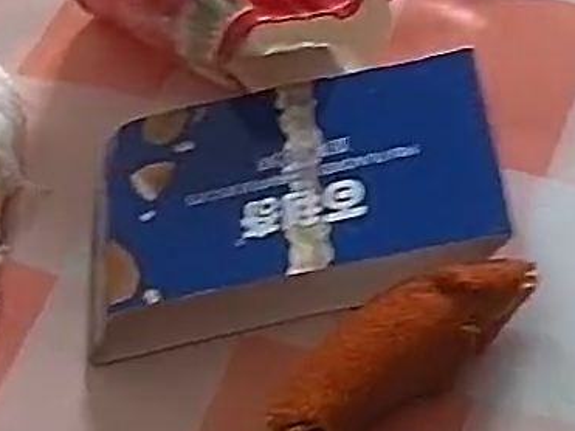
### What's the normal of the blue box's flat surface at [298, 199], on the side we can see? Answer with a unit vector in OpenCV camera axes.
(-0.28, -0.54, -0.80)

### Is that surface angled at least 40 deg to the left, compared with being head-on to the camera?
no

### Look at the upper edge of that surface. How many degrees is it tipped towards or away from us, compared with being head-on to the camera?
35 deg away

